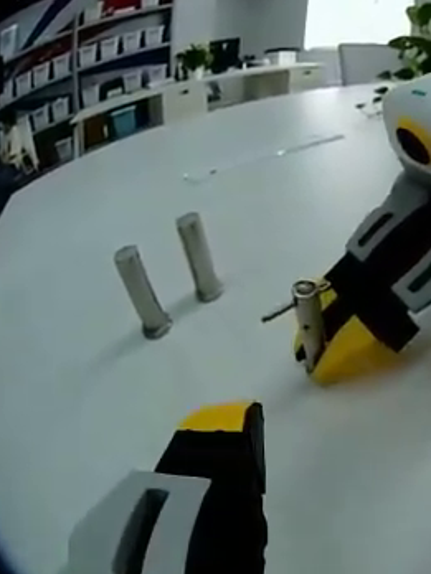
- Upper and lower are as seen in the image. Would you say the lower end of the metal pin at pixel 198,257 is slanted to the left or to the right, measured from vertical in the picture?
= To the right.
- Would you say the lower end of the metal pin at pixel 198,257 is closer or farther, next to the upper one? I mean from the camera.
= Farther.
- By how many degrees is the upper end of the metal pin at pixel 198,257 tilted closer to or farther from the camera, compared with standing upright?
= 1 degree farther from the camera.
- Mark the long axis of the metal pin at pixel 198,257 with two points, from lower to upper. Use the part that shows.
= 213,300 and 187,213
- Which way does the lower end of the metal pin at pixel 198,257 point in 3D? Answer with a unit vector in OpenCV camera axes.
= x=0.27, y=0.79, z=0.55
